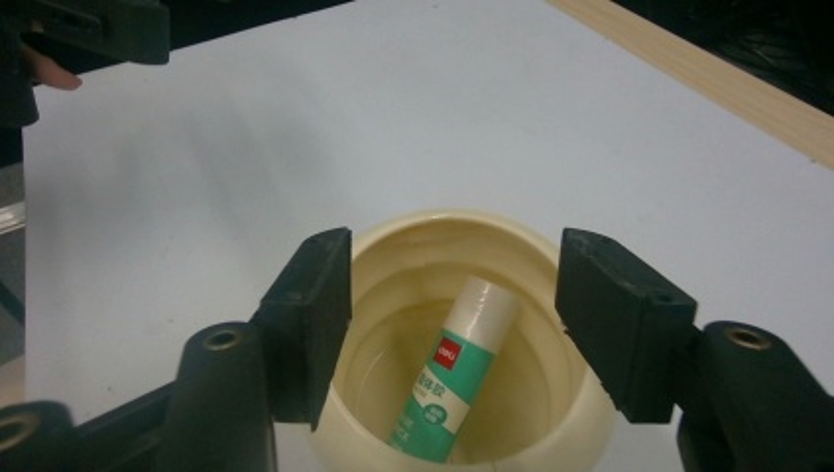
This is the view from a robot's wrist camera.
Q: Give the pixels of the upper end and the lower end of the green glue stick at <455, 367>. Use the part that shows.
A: <496, 285> and <411, 457>
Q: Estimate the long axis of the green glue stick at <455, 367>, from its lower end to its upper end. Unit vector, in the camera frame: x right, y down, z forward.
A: (0.47, -0.86, 0.19)
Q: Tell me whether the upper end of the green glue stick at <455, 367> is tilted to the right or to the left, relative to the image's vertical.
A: To the right.
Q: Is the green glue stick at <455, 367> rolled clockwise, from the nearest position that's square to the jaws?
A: Yes.
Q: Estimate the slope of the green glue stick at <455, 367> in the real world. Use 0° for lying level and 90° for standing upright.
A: 21°.
